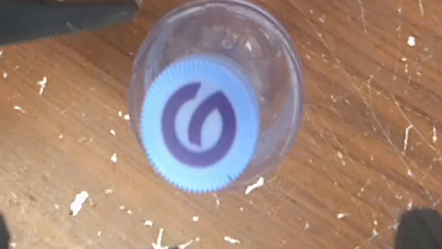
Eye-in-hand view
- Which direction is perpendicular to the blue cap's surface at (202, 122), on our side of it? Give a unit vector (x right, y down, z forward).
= x=-0.05, y=0.08, z=-1.00
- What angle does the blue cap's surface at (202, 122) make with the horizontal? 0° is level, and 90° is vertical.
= 5 degrees
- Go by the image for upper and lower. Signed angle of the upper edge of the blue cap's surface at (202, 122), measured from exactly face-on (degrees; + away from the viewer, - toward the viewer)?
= -4
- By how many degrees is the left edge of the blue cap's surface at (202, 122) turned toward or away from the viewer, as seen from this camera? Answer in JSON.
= {"direction": "away", "degrees": 5}
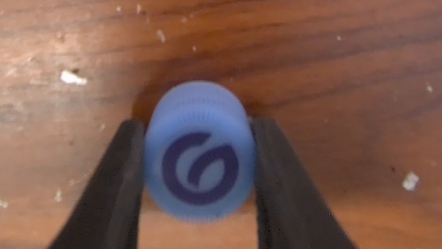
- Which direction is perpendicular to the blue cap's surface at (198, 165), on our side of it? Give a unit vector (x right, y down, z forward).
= x=0.13, y=0.47, z=-0.87
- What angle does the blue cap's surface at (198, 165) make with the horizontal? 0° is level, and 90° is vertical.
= 5 degrees
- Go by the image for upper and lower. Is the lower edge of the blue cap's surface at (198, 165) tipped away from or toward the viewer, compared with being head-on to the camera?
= Away
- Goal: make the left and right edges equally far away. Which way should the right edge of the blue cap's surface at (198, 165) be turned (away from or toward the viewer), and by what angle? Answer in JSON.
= {"turn": "toward", "degrees": 5}
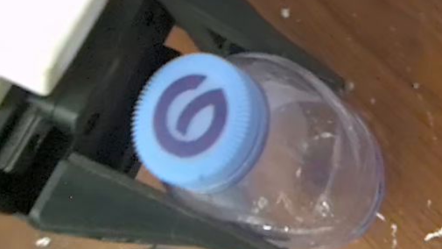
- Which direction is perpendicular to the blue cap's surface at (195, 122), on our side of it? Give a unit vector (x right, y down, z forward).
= x=-0.36, y=-0.16, z=-0.92
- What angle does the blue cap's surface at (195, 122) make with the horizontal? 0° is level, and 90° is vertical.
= 6 degrees
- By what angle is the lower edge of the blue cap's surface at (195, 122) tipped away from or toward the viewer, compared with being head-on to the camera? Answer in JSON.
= {"direction": "toward", "degrees": 10}
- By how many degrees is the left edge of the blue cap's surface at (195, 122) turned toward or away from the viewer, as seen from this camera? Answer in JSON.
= {"direction": "away", "degrees": 24}
